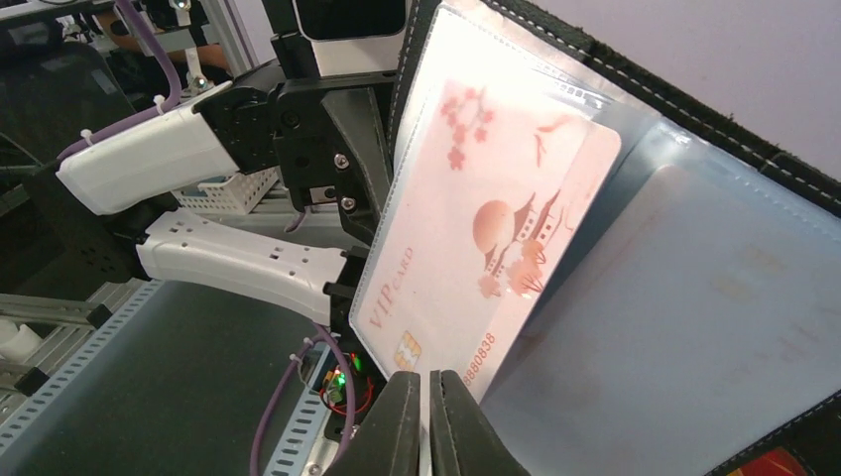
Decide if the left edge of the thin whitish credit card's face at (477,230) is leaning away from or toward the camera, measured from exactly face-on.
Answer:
away
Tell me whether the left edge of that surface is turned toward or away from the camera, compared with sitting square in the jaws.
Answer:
away
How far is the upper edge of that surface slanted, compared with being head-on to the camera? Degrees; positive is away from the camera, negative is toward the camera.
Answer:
0
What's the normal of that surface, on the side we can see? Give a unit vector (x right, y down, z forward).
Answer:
(-0.76, 0.01, -0.65)
